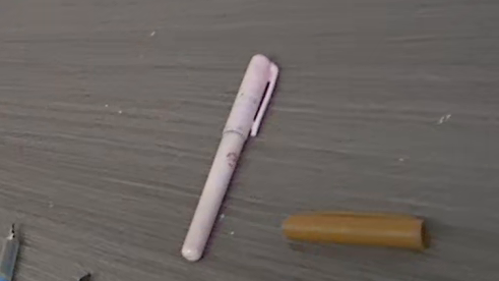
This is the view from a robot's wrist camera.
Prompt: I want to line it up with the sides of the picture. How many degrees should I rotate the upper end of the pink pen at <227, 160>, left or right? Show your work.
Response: Ends: upper <269, 56>; lower <187, 259>
Result: turn it 22° left

